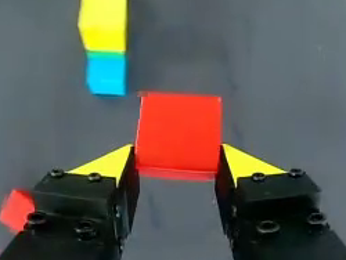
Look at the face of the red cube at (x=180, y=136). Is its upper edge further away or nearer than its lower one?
further away
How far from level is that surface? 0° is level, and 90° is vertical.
8°
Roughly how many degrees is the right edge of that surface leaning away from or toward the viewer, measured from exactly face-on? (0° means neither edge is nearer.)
2° toward
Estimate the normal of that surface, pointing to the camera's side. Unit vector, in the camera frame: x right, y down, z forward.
(-0.05, -0.27, -0.96)
